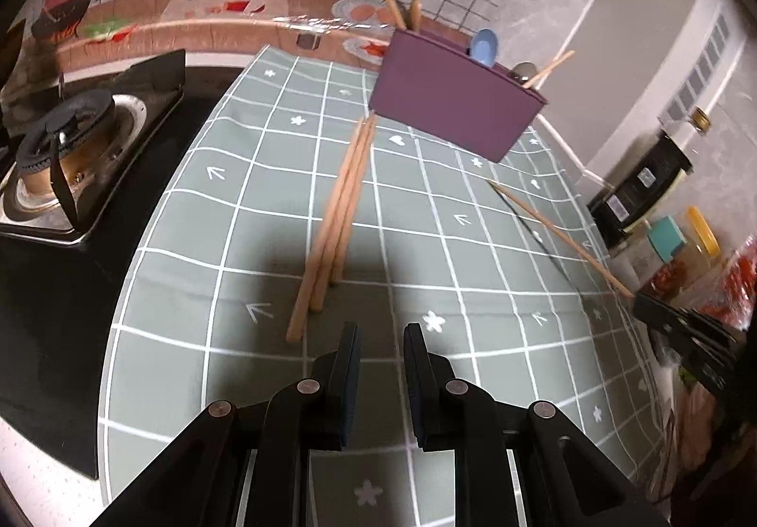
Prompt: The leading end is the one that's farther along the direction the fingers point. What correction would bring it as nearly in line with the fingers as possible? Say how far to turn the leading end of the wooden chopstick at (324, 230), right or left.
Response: turn it left by 8°

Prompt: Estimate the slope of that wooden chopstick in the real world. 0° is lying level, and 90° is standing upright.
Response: 0°

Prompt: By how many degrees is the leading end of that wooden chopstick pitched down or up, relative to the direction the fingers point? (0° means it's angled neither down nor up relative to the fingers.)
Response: up by 37°

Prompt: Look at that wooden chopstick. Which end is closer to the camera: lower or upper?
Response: lower

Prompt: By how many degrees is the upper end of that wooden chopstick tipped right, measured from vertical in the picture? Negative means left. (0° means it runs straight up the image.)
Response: 18

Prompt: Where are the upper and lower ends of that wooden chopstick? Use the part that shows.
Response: (363, 119) and (291, 343)

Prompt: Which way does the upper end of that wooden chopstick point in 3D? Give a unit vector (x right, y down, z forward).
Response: (0.12, -0.80, 0.59)

